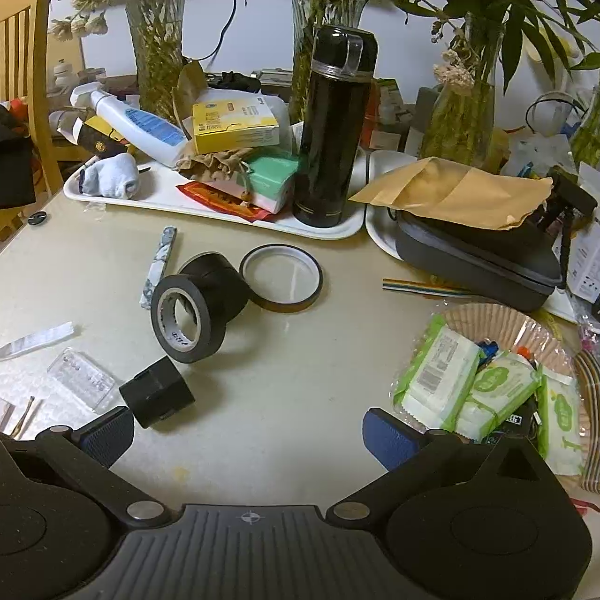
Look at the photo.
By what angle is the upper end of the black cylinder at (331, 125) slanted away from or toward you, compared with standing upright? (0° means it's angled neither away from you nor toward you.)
Toward me by 1 degree
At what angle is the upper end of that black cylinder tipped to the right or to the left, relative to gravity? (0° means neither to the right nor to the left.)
To the left by 1 degree
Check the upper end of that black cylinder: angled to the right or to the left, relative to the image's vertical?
To the right
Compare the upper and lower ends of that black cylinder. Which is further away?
The lower end
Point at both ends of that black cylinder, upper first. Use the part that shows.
(344, 26) and (315, 226)
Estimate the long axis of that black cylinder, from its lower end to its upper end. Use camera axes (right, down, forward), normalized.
[0.12, -0.61, -0.78]
